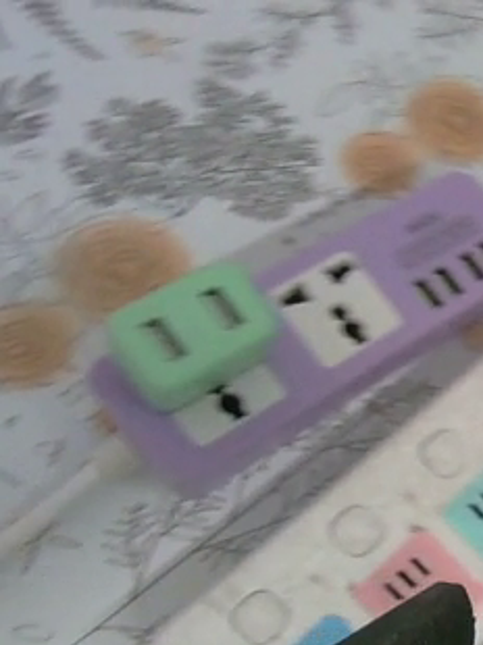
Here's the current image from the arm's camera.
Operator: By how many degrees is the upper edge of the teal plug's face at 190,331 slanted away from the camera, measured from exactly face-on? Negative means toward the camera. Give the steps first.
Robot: Normal (right, down, forward): x=0.05, y=-0.24, z=-0.97
Result: 13
